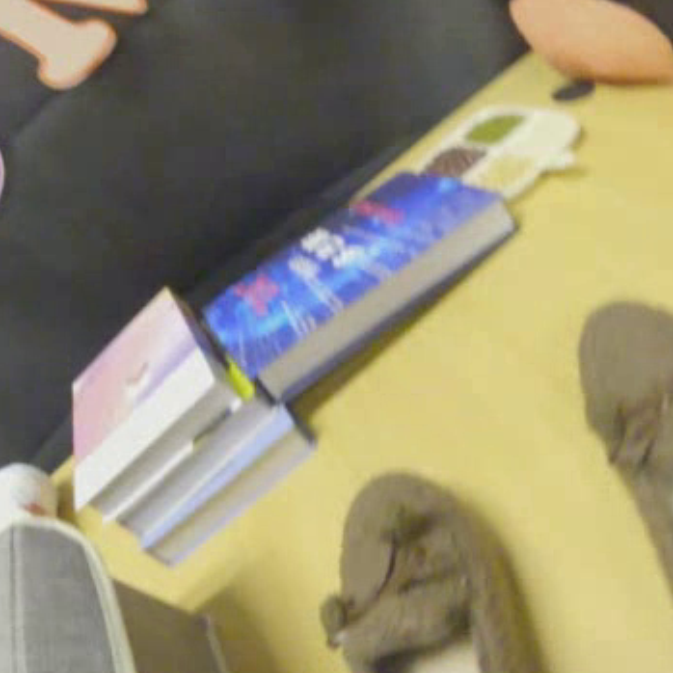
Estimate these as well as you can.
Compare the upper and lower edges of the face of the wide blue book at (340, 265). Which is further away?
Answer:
Upper
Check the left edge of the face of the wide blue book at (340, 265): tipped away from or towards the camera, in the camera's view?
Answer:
Away
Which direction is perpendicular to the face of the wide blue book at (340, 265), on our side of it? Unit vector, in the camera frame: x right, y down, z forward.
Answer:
x=-0.50, y=-0.71, z=-0.49
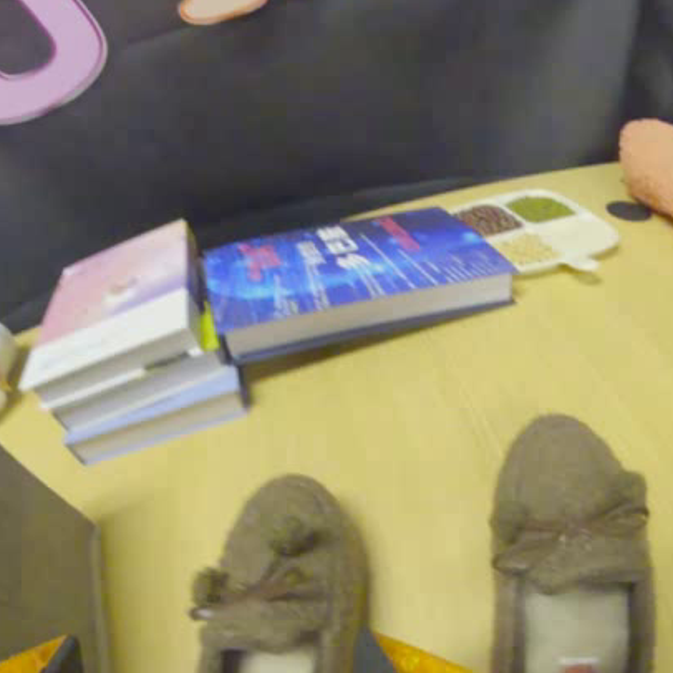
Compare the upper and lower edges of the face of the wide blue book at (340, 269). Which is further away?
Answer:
Upper
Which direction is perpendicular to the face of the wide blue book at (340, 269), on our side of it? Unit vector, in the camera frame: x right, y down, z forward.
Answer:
x=-0.13, y=-0.80, z=-0.59
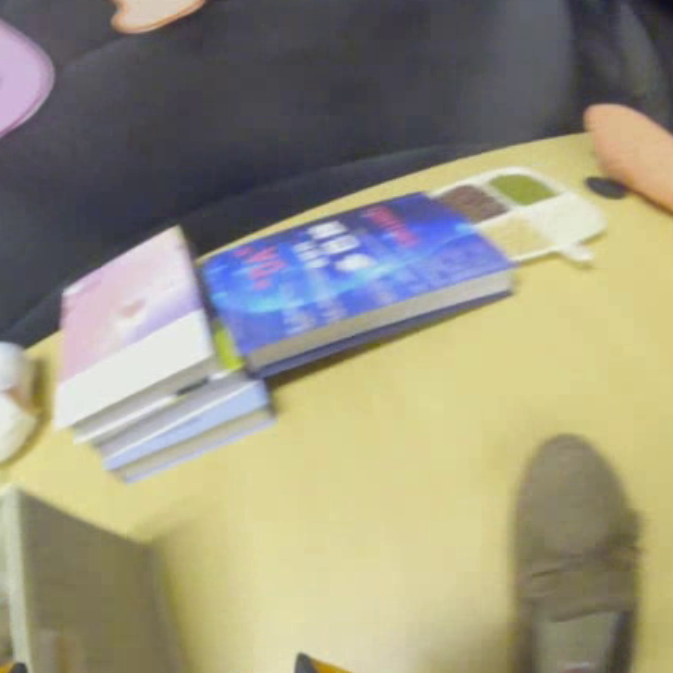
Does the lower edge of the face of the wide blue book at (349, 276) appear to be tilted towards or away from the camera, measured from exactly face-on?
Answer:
Towards
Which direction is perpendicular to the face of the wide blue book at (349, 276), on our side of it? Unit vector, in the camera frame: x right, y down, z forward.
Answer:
x=-0.19, y=-0.69, z=-0.70
